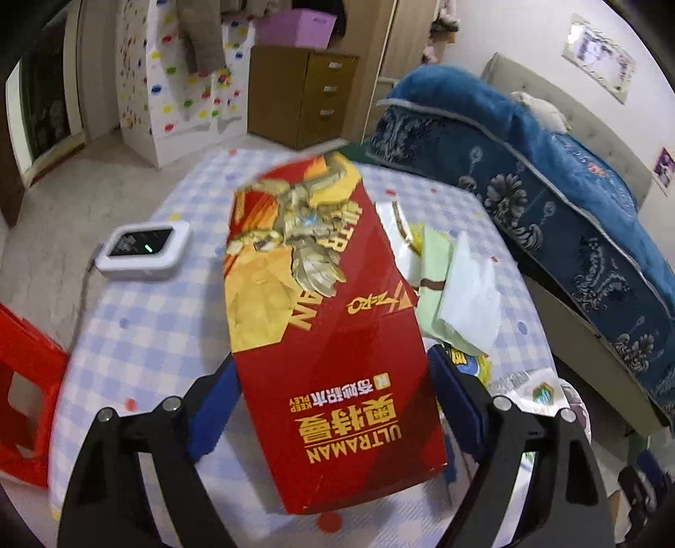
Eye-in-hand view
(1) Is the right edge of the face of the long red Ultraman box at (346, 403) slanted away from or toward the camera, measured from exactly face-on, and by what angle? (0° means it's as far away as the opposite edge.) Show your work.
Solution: Normal (right, down, forward): x=0.02, y=-0.36, z=-0.93
Result: 3° away from the camera
